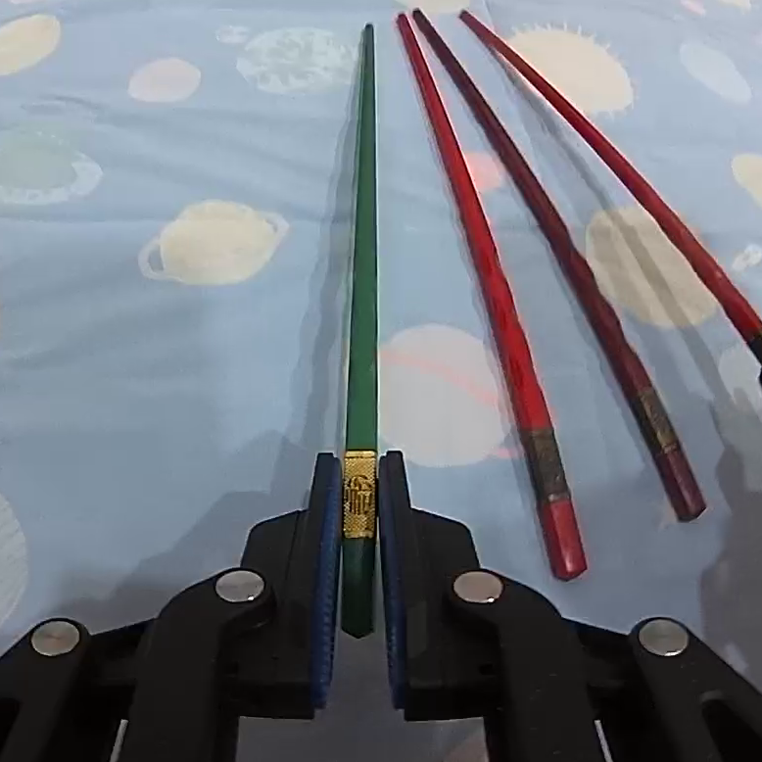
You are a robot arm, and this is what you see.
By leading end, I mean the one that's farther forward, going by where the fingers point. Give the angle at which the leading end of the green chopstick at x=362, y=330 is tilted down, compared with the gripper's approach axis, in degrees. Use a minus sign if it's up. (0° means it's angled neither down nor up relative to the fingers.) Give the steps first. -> Ends: upper x=367, y=24; lower x=357, y=636
Axis, lower to upper (right, down, forward): [0.00, -0.83, 0.56]
Fingers: [-0.04, -0.37, 0.93]
Result: -34
